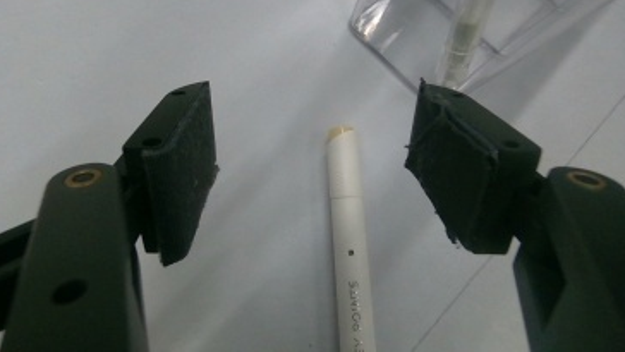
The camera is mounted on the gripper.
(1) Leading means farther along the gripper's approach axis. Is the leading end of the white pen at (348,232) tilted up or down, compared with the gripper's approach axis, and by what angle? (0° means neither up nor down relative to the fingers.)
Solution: 59° up
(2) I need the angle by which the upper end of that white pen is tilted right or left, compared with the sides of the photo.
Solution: 4° left
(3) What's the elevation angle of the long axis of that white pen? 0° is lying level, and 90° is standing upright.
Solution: 1°
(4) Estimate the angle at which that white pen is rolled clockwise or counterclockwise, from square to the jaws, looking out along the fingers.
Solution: 3° counterclockwise
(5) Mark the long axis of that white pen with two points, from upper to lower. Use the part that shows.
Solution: (340,127) and (357,351)
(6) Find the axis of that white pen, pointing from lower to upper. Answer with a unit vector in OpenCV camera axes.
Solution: [-0.05, -0.99, 0.16]
